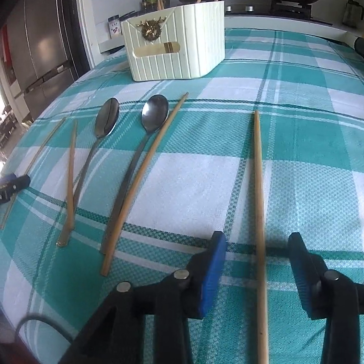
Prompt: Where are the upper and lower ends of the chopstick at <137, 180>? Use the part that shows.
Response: <187, 92> and <104, 275>

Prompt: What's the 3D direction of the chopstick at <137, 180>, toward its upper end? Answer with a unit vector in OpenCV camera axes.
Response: (0.28, -0.80, 0.53)

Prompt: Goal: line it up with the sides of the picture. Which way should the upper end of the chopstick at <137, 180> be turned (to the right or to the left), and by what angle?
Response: Turn it left by 25 degrees

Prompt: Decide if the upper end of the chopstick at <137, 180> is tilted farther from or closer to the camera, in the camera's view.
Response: Farther

